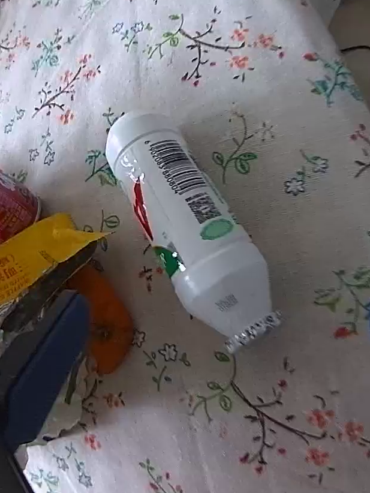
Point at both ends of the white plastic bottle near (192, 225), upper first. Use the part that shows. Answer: (126, 113) and (261, 335)
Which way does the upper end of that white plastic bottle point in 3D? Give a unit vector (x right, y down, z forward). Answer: (-0.48, -0.82, 0.32)
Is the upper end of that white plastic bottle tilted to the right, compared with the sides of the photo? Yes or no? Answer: no
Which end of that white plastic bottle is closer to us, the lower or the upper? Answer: lower
